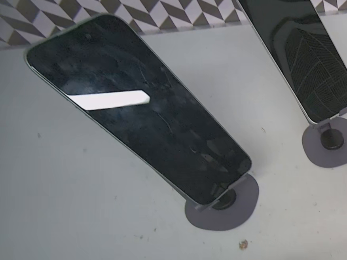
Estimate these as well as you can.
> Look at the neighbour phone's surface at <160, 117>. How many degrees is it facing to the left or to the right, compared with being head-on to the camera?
to the right by 4°
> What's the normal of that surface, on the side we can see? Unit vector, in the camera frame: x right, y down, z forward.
x=0.09, y=0.00, z=-1.00
